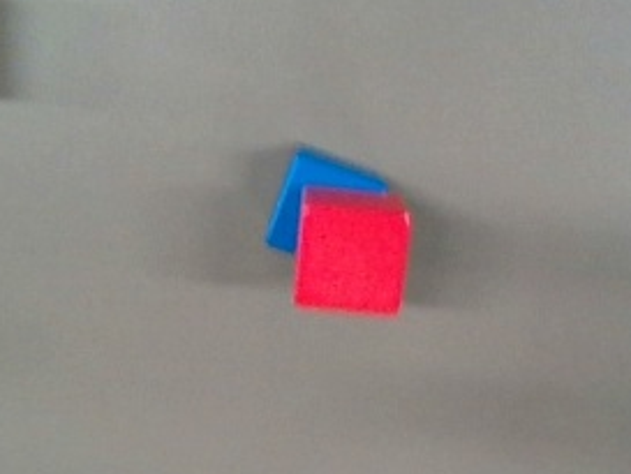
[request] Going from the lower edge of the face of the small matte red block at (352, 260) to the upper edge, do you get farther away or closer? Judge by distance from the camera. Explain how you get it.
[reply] Normal (right, down, forward): x=0.08, y=0.22, z=-0.97
Result: closer
